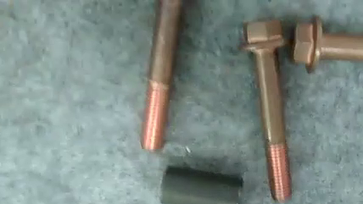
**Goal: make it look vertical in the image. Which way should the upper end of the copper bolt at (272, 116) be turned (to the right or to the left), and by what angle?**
turn it 6° right

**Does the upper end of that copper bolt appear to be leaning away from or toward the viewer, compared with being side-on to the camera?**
toward

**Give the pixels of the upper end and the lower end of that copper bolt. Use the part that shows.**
(261, 21) and (282, 201)

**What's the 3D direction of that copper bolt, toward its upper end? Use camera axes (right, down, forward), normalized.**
(-0.19, -0.96, -0.20)

